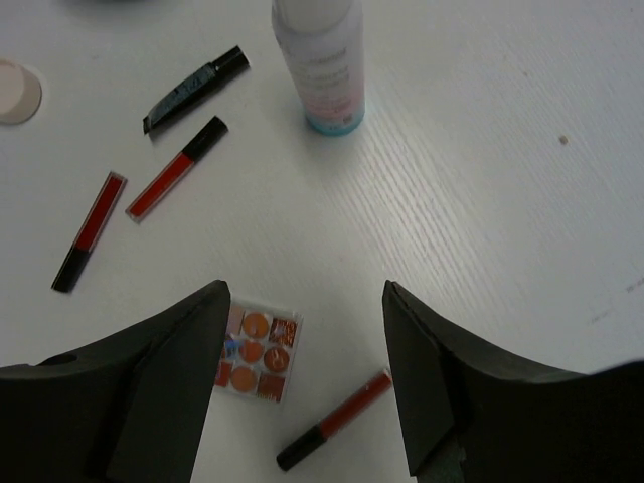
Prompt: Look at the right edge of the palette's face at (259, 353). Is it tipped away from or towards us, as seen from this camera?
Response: towards us

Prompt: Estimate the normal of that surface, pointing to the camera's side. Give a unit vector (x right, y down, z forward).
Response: [-0.13, -0.10, -0.99]

